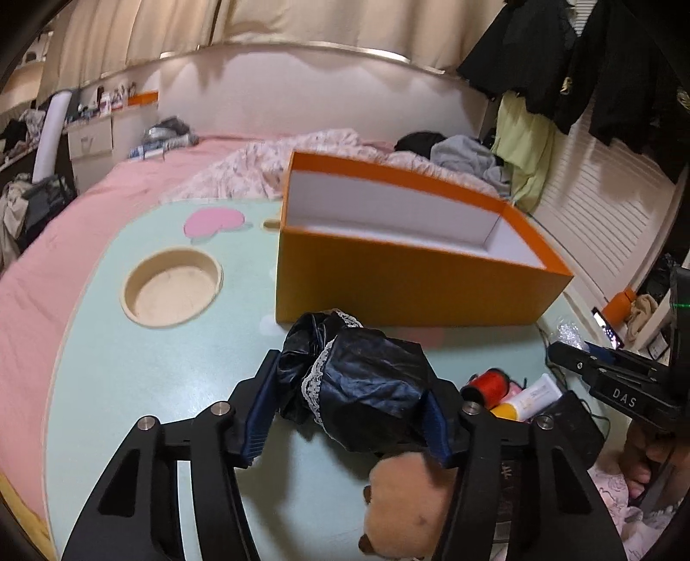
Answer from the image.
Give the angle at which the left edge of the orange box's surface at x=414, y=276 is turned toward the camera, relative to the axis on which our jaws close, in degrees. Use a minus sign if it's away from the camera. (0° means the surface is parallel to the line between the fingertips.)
5
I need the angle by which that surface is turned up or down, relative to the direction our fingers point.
Down by 33°
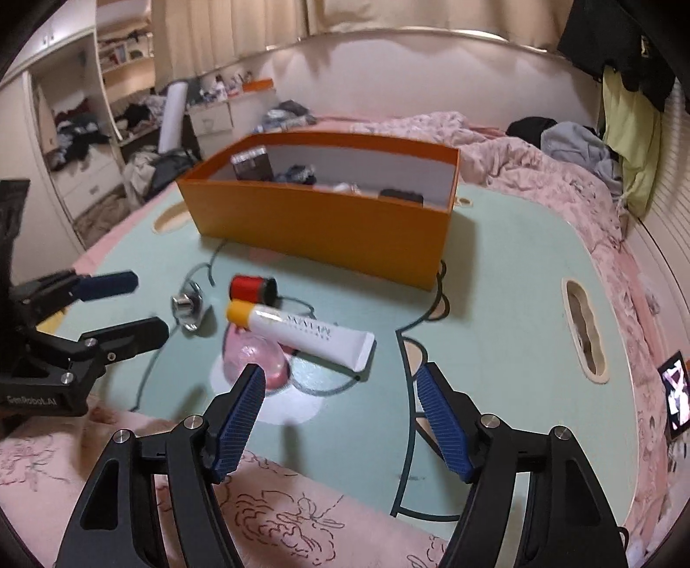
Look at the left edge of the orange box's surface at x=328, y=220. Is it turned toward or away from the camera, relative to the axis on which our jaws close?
Away from the camera
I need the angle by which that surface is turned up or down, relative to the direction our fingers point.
Down by 40°
